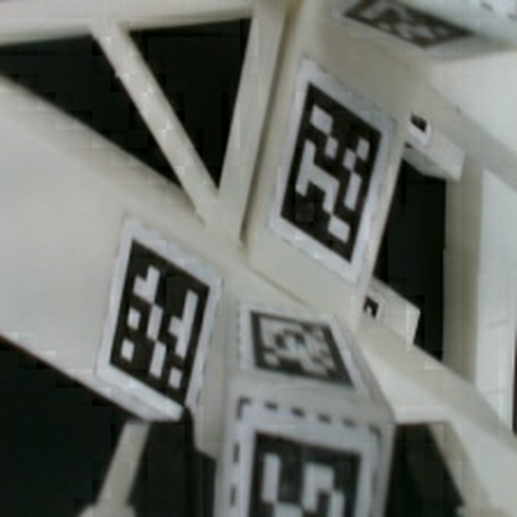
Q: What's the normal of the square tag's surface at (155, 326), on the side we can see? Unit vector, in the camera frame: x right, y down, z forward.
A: [0.06, 0.21, -0.98]
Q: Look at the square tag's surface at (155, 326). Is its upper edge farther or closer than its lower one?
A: Closer
